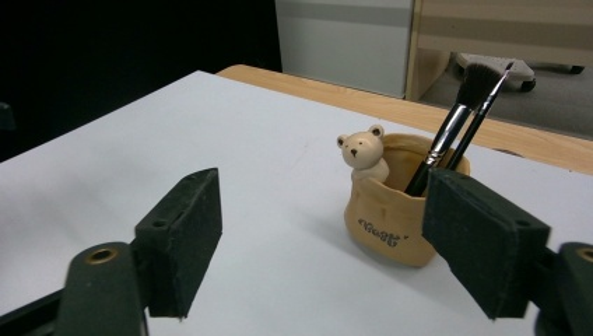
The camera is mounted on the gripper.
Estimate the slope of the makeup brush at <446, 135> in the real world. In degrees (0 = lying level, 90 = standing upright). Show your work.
Ends: lower <409, 194>; upper <489, 67>
Axis, upper to lower (right, down, forward): x=-0.43, y=0.86, z=0.28
Up: x=-0.12, y=-0.76, z=-0.63
Result: 52 degrees
